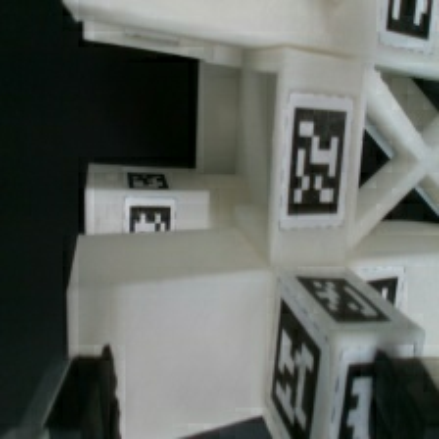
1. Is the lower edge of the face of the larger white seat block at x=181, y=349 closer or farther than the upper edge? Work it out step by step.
Normal (right, down, forward): [0.32, 0.18, -0.93]
Result: farther
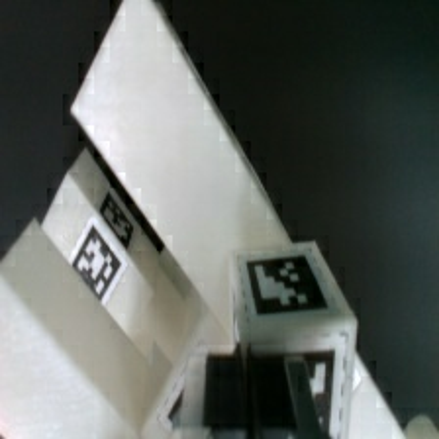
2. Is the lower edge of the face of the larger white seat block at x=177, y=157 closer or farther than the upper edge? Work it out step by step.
Normal (right, down, forward): [0.03, 0.28, -0.96]
Result: farther
